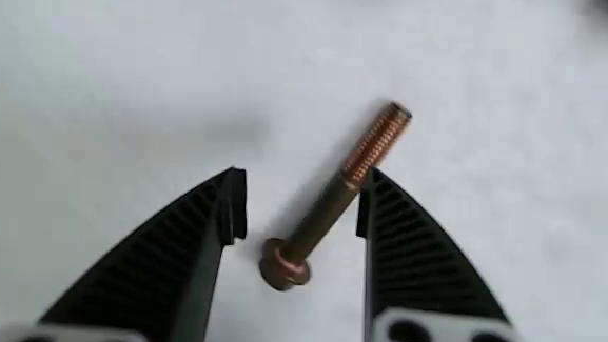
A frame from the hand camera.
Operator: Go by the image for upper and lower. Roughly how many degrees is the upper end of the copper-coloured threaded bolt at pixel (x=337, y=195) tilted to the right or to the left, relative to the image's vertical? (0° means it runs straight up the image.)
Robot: 37° right
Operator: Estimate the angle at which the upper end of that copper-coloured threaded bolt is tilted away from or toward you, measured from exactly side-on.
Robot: 24° toward
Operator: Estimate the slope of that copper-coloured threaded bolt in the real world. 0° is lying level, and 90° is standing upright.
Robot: 1°
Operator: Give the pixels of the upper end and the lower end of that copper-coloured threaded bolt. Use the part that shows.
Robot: (x=403, y=106) and (x=270, y=285)
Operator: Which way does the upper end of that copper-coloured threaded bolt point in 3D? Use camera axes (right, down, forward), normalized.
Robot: x=0.53, y=-0.75, z=-0.39
